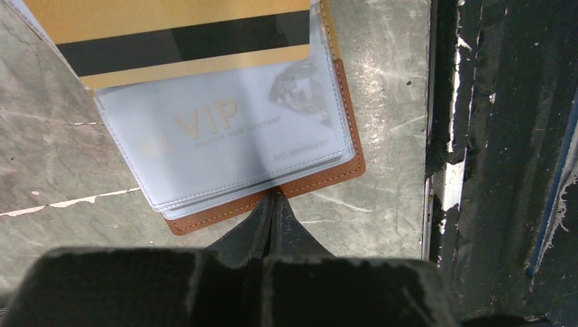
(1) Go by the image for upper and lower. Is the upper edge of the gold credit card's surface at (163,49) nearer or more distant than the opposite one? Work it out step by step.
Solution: Normal (right, down, forward): x=0.16, y=0.62, z=-0.77
Result: Nearer
